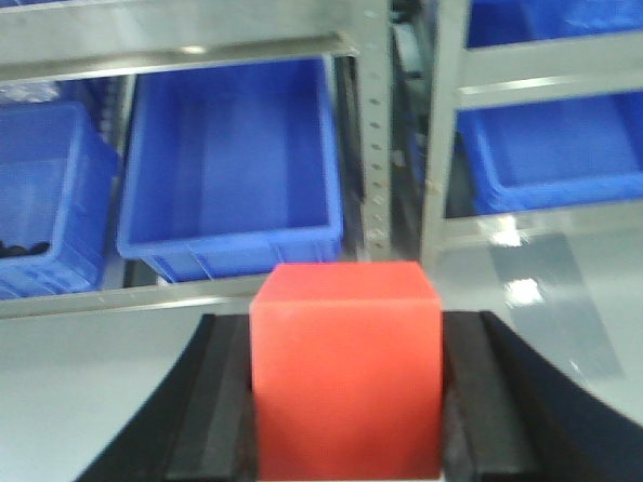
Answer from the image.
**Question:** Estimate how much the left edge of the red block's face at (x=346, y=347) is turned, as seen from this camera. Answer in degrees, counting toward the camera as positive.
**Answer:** 4

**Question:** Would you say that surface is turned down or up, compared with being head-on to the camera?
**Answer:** Down.

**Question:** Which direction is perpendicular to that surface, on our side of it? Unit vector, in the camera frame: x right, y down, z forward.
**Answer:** x=0.01, y=0.17, z=-0.98

